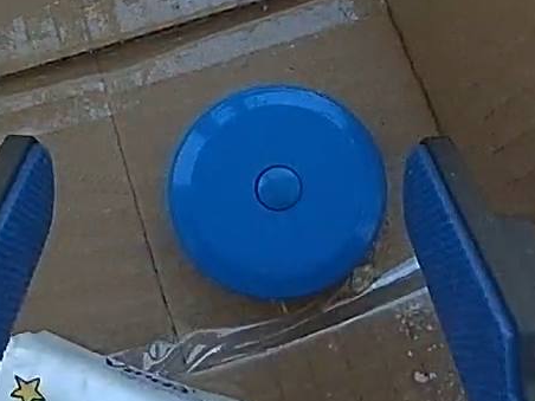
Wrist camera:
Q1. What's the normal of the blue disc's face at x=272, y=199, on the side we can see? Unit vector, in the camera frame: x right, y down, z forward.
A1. [-0.03, -0.12, -0.99]

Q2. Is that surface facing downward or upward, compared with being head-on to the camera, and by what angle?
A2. upward by 7°

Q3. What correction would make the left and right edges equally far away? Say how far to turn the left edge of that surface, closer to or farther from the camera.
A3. turn it closer to the camera by 1°

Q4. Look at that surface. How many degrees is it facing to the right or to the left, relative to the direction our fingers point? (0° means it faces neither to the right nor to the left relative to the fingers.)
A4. to the left by 6°

